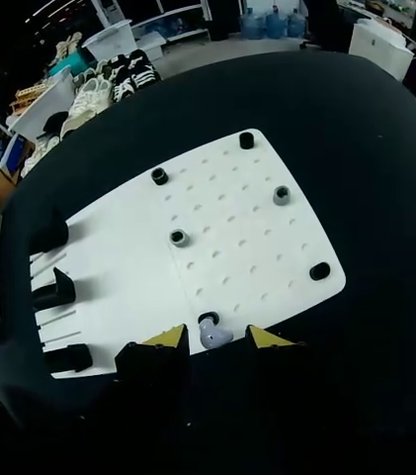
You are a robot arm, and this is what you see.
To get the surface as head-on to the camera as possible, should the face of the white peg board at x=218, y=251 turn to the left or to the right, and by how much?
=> Turn it 9 deg to the right.
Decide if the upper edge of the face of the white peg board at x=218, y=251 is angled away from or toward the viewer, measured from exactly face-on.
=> Away from the viewer.
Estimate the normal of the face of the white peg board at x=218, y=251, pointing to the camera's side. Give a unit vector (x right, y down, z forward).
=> [-0.19, -0.28, -0.94]
